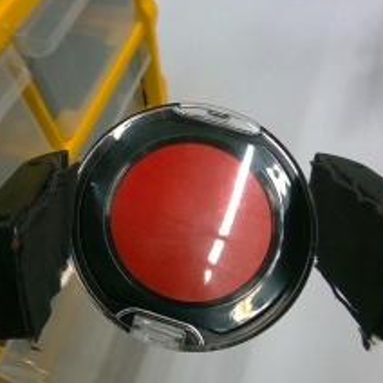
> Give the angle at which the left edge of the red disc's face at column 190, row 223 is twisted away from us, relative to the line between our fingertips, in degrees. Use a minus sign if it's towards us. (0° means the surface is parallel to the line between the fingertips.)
-2
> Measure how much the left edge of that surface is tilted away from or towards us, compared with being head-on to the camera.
7° towards
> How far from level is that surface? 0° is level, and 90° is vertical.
12°
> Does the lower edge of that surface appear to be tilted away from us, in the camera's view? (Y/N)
N
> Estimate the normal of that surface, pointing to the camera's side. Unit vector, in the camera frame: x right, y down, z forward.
[0.12, -0.33, -0.94]
